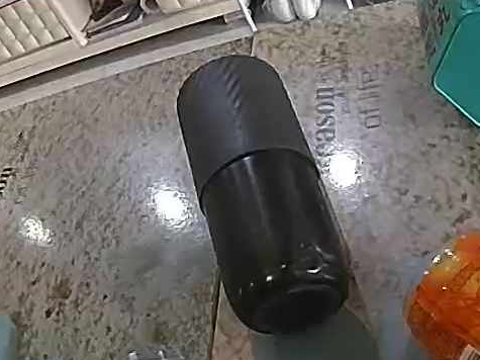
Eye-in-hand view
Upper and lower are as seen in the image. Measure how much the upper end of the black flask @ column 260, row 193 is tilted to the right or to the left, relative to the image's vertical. 16° left
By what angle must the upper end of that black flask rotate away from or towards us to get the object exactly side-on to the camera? turn it 36° towards us
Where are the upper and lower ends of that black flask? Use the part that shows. column 222, row 56 and column 298, row 331
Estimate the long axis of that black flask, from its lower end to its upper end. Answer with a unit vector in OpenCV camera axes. [-0.21, -0.79, 0.58]
